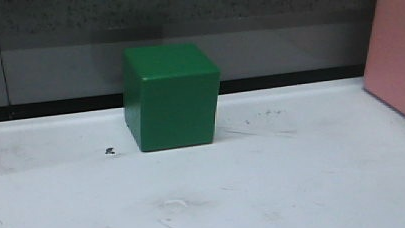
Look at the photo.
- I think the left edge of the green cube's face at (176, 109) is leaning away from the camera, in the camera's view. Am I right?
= nope
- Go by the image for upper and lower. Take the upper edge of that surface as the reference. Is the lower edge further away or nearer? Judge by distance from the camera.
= further away
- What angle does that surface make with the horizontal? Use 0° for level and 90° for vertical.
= 90°
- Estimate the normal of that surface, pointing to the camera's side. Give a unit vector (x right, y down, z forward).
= [0.33, 0.44, -0.83]
